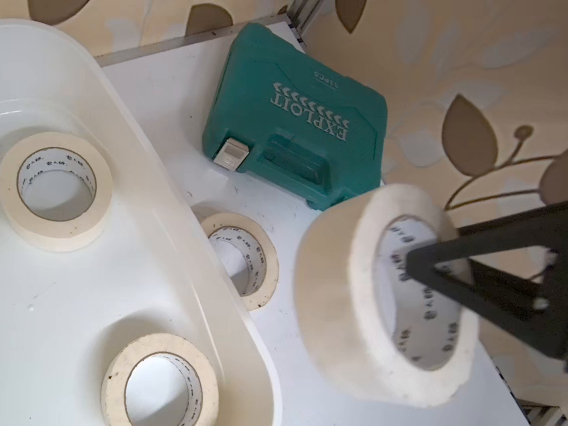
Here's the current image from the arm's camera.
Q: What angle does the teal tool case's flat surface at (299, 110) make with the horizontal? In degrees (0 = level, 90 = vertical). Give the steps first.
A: Normal (right, down, forward): [0.55, -0.40, -0.73]
Up: [0.56, -0.42, -0.72]
Result: 1 degree
